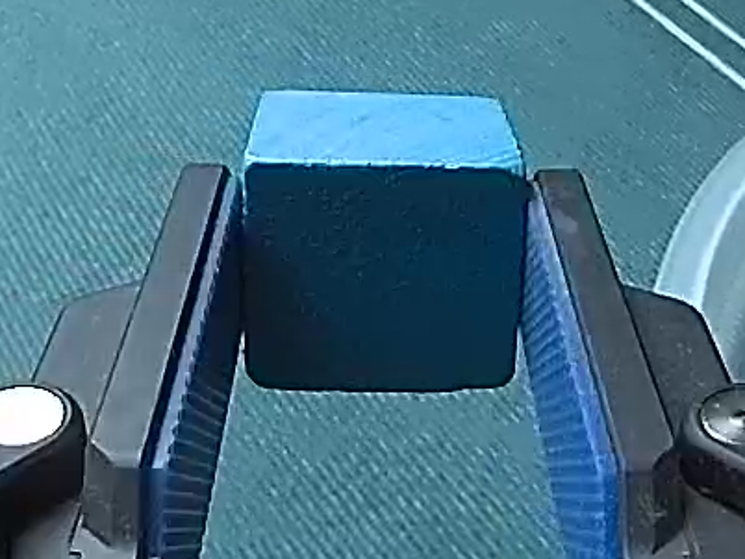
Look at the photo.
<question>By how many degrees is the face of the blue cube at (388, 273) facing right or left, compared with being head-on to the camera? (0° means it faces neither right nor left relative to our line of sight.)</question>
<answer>right by 2 degrees</answer>
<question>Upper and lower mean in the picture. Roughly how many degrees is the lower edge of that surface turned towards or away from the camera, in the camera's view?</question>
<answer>away from the camera by 33 degrees</answer>
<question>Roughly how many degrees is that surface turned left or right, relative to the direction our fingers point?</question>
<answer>0 degrees</answer>
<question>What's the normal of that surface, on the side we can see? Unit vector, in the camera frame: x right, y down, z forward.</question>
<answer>(0.02, 0.56, -0.83)</answer>
